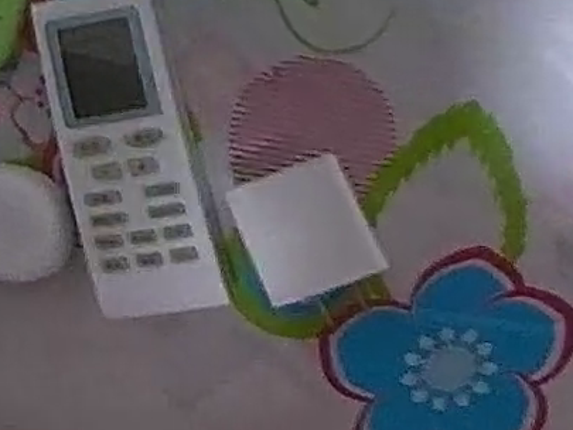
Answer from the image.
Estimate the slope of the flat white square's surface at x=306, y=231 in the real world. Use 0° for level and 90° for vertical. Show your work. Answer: Normal (right, down, forward): [-0.10, 0.09, -0.99]
Up: [-0.10, 0.13, -0.99]
Result: 2°
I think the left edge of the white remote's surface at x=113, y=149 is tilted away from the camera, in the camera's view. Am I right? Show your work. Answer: Normal (right, down, forward): [-0.11, 0.12, -0.99]
Result: yes
